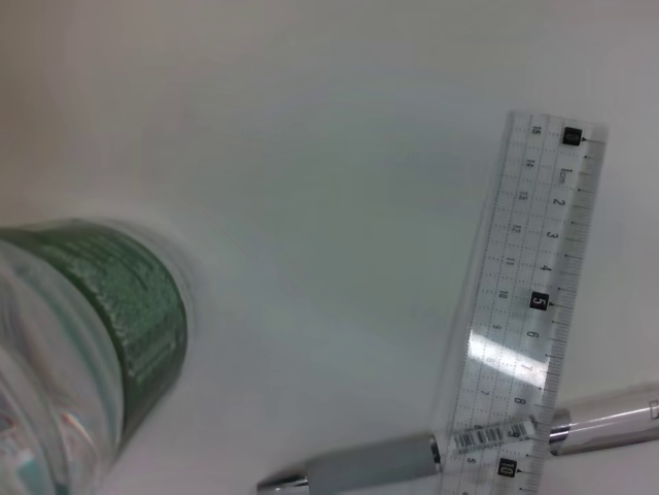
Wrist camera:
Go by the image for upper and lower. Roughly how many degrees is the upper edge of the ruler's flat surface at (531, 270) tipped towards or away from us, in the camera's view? Towards by 7 deg
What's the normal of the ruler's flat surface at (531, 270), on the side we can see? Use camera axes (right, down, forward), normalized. (-0.01, 0.07, -1.00)
